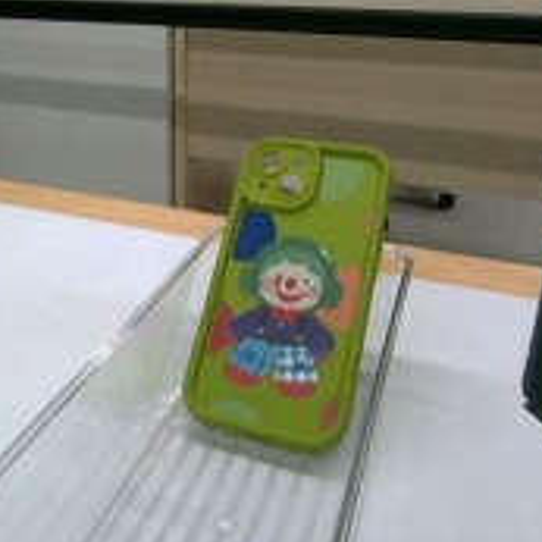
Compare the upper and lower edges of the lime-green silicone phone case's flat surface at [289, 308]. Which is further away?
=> Upper.
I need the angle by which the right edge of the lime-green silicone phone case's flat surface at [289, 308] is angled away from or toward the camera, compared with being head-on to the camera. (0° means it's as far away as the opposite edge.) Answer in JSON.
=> {"direction": "toward", "degrees": 8}
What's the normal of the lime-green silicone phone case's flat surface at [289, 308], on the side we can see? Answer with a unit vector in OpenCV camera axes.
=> [-0.15, -0.36, -0.92]
